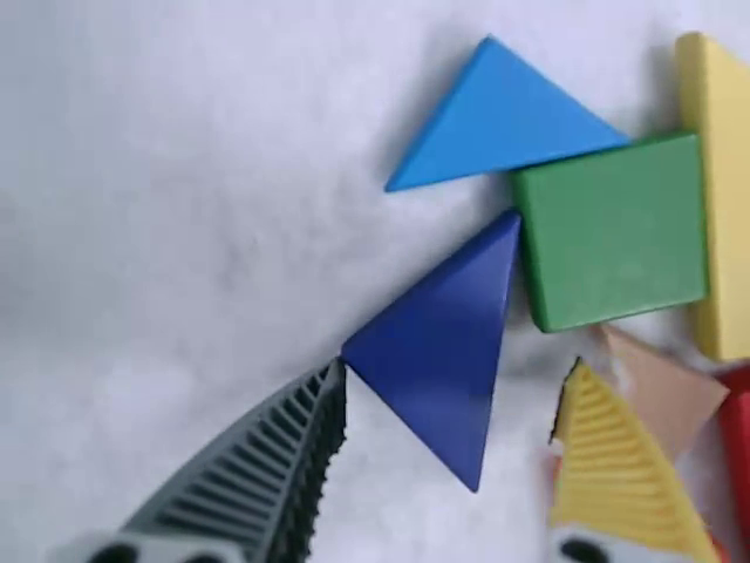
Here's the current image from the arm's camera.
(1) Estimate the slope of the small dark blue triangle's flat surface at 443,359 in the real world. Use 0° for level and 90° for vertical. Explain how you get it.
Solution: Normal (right, down, forward): (-0.05, 0.26, -0.96)
Up: (0.01, 0.26, -0.96)
Result: 3°
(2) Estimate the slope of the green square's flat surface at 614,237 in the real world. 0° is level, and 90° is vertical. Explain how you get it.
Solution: Normal (right, down, forward): (0.01, 0.25, -0.97)
Up: (0.01, 0.26, -0.96)
Result: 1°
